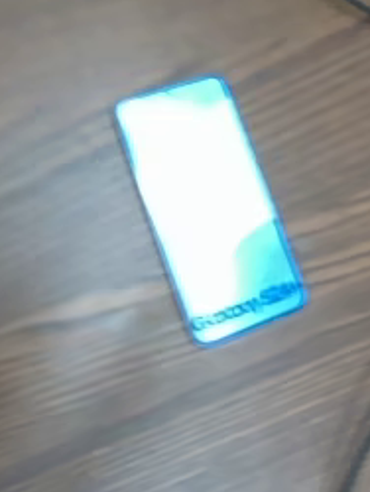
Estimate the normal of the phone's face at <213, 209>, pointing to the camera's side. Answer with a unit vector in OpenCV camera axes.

[0.19, -0.09, -0.98]

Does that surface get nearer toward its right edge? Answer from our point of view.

No.

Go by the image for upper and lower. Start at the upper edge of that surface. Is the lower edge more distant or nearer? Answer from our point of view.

Nearer.

